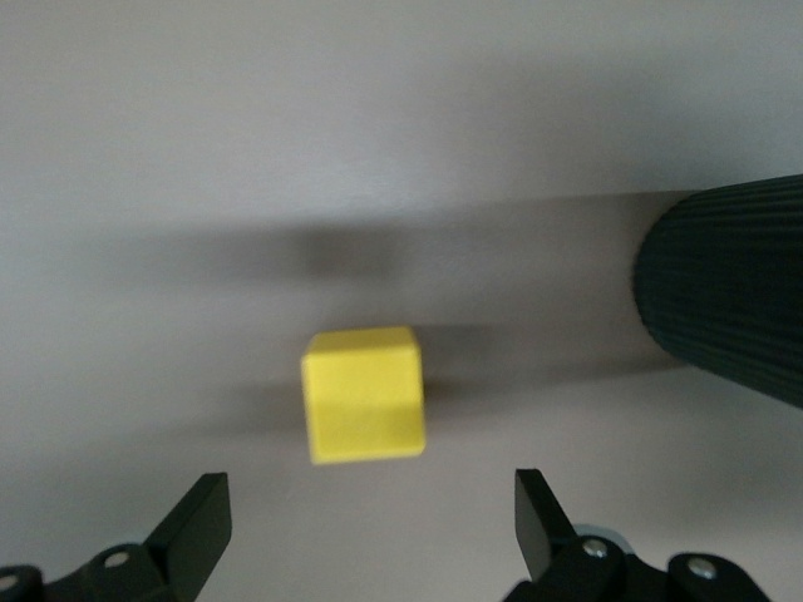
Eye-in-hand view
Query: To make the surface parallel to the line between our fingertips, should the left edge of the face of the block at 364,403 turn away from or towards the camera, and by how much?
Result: turn it 3° away from the camera
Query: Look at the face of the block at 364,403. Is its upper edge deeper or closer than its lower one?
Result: closer
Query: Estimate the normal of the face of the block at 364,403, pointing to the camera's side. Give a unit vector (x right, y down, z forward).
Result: x=0.06, y=0.11, z=-0.99
